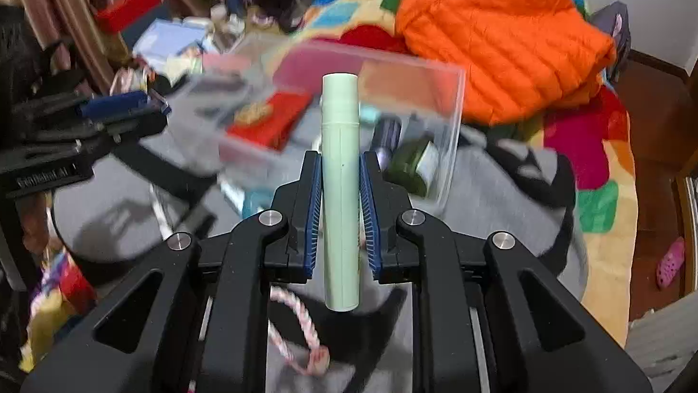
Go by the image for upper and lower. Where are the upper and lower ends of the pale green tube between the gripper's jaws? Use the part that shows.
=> (x=339, y=73) and (x=342, y=311)
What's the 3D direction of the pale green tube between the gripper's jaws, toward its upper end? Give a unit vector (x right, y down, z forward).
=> [-0.02, -1.00, -0.07]
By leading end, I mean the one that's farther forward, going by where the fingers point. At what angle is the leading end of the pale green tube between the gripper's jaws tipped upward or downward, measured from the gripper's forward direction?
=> up by 58°
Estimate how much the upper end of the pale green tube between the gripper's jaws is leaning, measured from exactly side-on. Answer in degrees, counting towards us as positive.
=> 4
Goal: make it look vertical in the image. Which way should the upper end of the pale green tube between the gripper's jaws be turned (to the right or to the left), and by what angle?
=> turn it right by 1°
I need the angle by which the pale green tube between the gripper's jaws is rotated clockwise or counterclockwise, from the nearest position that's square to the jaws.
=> CCW by 1°
